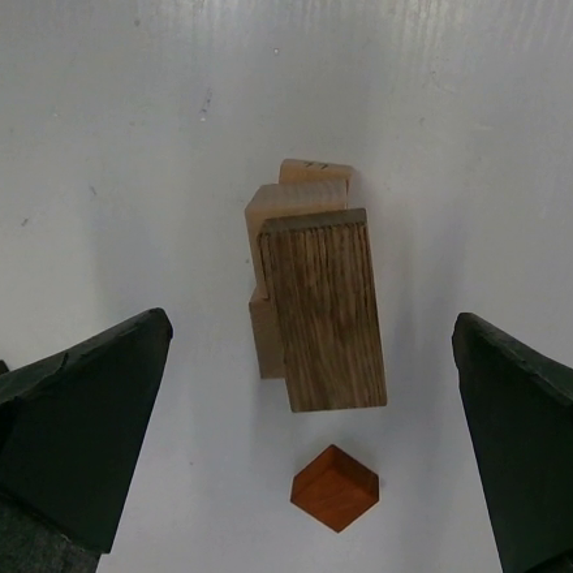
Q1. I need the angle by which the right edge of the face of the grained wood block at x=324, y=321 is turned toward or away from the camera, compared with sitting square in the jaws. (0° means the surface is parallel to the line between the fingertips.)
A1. 1 deg toward the camera

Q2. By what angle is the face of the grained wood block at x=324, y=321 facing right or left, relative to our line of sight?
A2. 2 deg left

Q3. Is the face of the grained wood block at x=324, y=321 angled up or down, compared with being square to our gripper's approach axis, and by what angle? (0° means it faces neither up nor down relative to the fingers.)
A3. 29 deg up

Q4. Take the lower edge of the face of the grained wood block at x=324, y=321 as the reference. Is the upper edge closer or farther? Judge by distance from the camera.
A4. Closer

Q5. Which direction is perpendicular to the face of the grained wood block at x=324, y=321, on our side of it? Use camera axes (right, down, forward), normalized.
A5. [-0.10, 0.42, -0.90]

